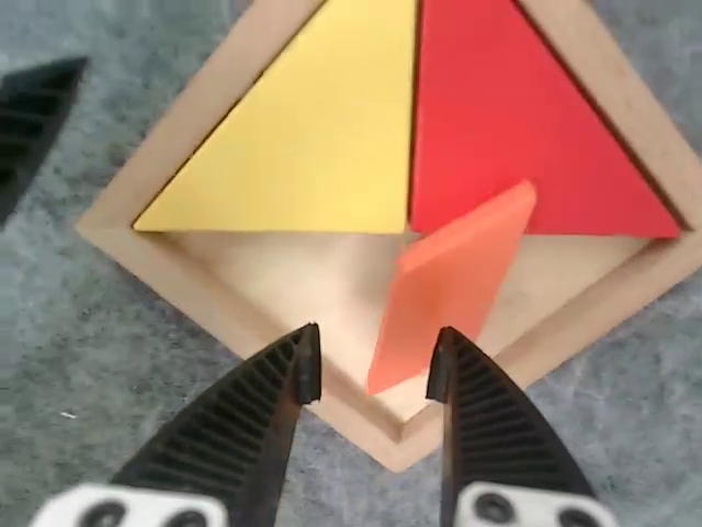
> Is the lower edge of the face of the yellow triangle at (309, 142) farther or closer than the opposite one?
farther
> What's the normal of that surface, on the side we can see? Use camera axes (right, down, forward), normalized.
(-0.03, 0.41, -0.91)
